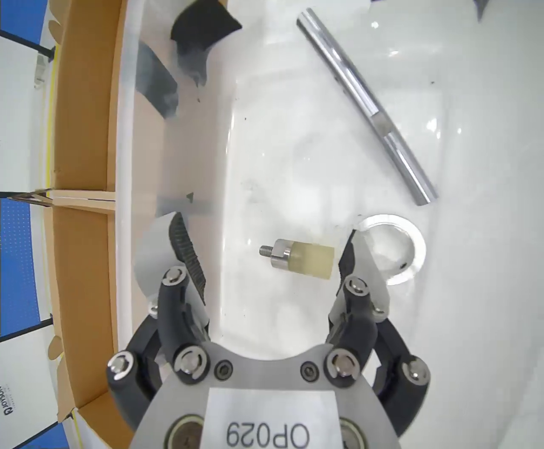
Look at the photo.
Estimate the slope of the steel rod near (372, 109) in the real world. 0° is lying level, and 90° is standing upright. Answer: 8°
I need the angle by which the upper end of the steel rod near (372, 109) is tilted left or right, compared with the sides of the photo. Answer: Left by 33°
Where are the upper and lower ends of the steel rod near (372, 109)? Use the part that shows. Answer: (303, 9) and (428, 203)
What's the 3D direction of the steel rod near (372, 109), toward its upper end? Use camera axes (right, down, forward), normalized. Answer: (-0.51, -0.86, 0.01)
